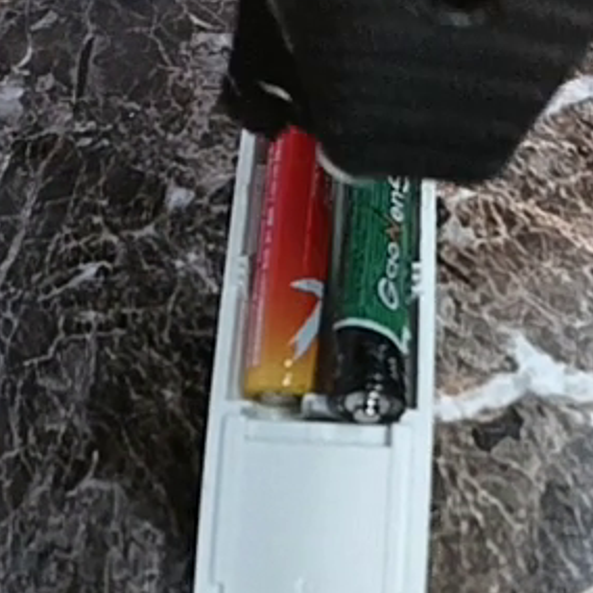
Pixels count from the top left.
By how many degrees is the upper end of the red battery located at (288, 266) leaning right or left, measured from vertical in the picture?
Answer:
Right by 5 degrees
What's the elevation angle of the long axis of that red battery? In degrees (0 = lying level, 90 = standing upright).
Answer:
3 degrees
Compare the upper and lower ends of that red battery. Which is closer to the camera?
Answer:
Lower
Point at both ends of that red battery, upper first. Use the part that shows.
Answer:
(301, 129) and (277, 404)
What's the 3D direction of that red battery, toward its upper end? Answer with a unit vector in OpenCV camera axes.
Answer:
[0.07, -0.90, 0.43]
